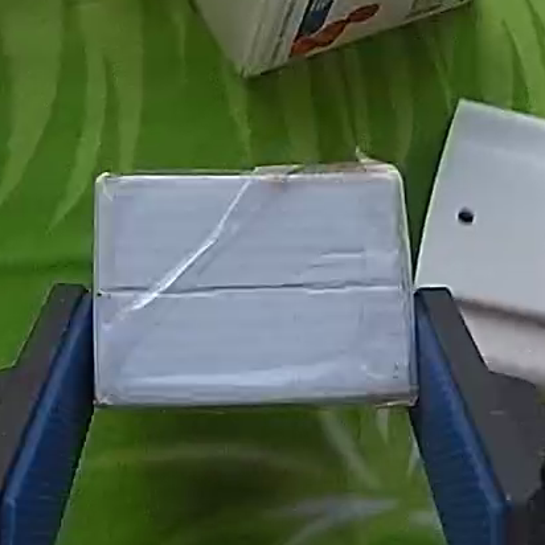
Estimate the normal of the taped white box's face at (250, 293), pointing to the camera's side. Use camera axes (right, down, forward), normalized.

[0.14, -0.22, -0.97]

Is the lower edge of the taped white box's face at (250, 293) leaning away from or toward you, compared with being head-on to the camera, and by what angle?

11 deg toward.

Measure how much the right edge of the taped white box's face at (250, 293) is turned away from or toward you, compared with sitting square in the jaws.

5 deg away.

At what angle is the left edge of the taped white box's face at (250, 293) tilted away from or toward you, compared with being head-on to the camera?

7 deg toward.

